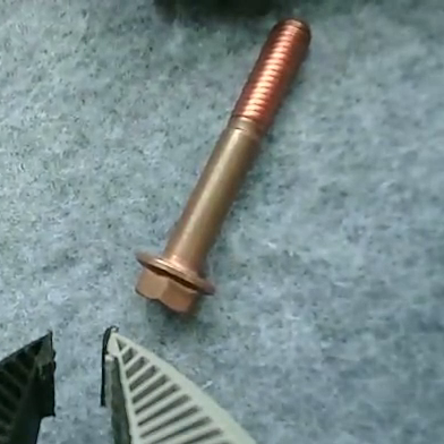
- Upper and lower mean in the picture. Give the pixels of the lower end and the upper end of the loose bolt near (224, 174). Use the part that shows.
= (162, 305) and (298, 19)
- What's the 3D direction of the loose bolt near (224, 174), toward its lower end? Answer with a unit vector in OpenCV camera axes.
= [-0.40, 0.89, -0.20]
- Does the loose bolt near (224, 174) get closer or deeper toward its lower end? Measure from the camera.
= closer
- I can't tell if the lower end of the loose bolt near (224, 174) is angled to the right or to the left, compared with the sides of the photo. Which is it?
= to the left
